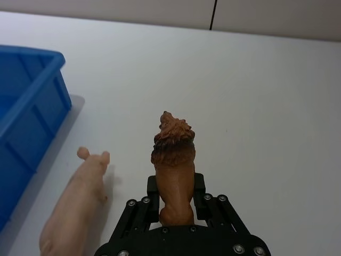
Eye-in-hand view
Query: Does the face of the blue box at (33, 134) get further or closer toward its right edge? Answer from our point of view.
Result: further
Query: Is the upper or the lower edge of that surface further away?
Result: lower
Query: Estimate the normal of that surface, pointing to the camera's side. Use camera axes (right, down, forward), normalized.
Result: [0.98, 0.16, 0.08]
